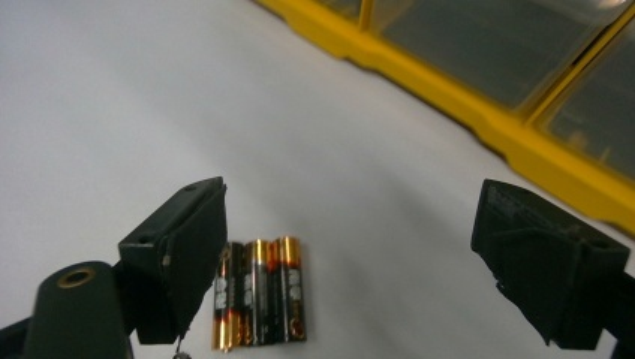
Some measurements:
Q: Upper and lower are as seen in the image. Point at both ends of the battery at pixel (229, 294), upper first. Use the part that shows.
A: (232, 242) and (225, 351)
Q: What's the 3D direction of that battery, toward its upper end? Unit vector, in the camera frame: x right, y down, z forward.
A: [-0.05, -0.90, 0.43]
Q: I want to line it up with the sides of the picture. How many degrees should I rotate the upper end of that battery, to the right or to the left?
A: turn it to the left by 3°
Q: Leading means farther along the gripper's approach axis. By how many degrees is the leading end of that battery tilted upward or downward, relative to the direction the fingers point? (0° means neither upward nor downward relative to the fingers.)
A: upward by 47°
